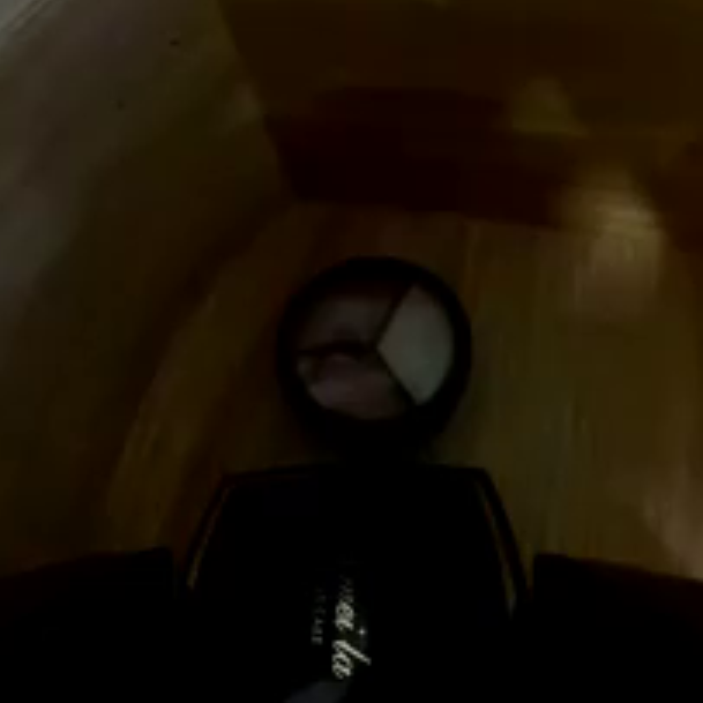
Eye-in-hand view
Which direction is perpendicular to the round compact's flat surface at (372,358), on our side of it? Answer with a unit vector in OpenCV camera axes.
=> [-0.11, -0.33, -0.94]
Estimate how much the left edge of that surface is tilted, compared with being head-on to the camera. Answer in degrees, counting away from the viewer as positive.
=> 4
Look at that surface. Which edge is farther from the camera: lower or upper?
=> the upper edge
